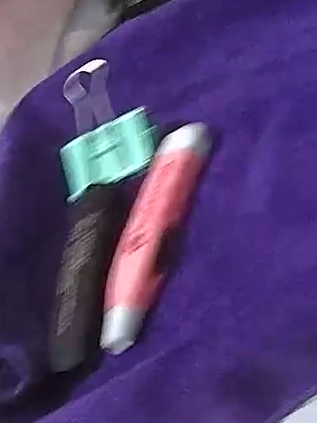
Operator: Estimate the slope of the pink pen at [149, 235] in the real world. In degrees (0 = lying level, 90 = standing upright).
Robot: 2°.
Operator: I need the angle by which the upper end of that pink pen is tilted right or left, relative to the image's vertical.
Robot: 20° right.
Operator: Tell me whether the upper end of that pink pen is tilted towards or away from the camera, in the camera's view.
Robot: Away from the camera.
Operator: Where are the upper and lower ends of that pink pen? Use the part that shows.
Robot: [196, 121] and [114, 353]
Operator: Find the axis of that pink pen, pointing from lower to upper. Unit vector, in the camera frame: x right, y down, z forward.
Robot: x=0.31, y=-0.80, z=0.51
